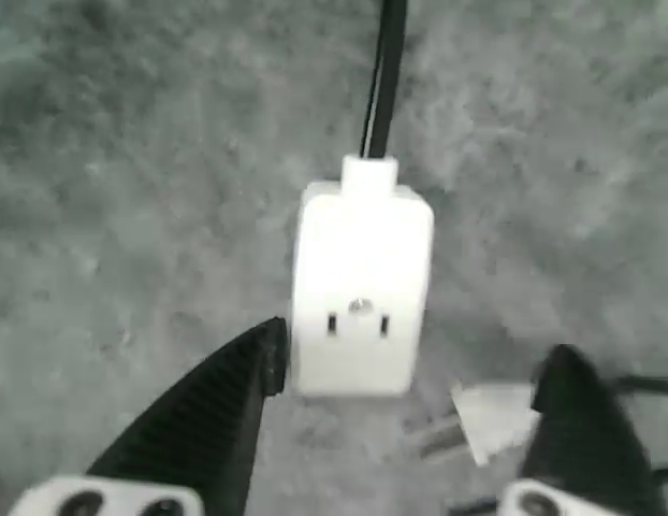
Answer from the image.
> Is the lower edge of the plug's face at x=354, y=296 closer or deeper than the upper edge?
Deeper.
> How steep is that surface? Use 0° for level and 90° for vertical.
4°.
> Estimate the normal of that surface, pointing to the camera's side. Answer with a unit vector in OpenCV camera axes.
x=0.03, y=0.38, z=-0.92
